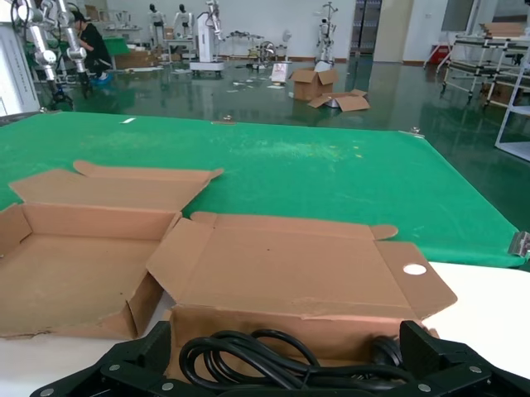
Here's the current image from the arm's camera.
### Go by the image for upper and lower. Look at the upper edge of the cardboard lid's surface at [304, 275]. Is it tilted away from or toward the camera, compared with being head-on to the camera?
Away

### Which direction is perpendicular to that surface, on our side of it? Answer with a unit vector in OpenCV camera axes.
[0.03, -0.93, -0.37]

